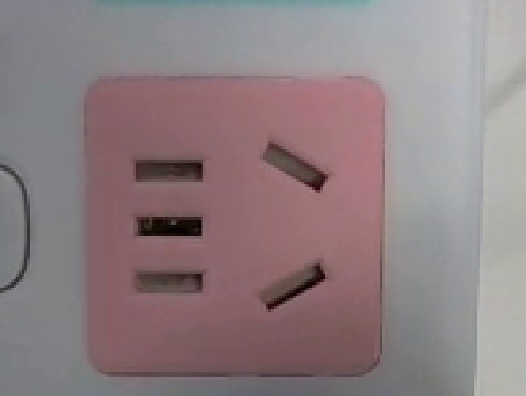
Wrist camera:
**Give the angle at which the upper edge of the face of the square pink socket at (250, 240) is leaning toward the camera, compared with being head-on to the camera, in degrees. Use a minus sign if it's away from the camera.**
3

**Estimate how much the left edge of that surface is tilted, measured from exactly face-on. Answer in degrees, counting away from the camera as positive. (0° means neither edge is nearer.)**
-2

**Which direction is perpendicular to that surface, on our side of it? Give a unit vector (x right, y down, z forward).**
[0.04, 0.02, -1.00]

